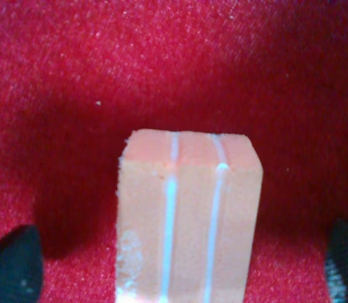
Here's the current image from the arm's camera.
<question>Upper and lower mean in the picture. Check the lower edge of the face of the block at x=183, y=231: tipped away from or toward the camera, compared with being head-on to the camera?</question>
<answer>away</answer>
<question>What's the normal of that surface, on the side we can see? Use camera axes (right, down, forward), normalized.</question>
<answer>x=-0.02, y=0.36, z=-0.93</answer>
